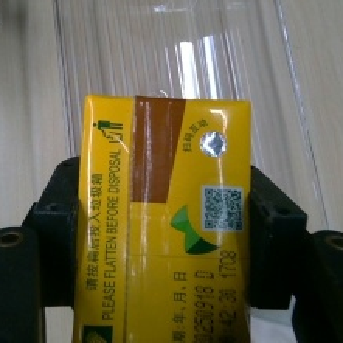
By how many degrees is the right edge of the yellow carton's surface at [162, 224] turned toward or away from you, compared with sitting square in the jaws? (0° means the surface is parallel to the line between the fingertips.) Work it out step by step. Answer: Normal (right, down, forward): (0.14, -0.07, -0.99)
Line between the fingertips: (0.99, 0.00, 0.16)
Result: toward me by 1 degree
